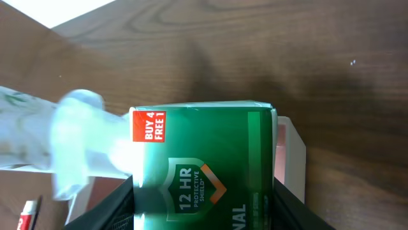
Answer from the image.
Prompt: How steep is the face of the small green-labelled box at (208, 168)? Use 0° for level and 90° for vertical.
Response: 34°

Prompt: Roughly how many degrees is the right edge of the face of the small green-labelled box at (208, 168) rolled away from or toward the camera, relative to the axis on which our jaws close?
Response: toward the camera by 4°

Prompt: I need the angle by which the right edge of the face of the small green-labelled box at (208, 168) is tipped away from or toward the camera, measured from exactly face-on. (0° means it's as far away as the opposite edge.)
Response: toward the camera by 3°

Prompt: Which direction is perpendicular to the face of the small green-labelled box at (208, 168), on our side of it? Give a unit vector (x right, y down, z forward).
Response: x=-0.06, y=0.01, z=-1.00

